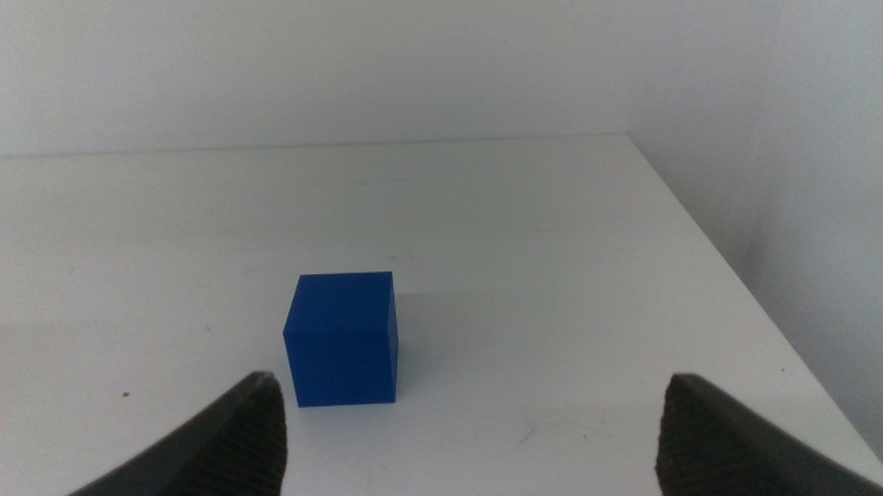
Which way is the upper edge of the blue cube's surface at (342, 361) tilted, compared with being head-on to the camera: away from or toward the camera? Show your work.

Normal (right, down, forward): [0.04, 0.55, -0.83]
Result: Toward the camera

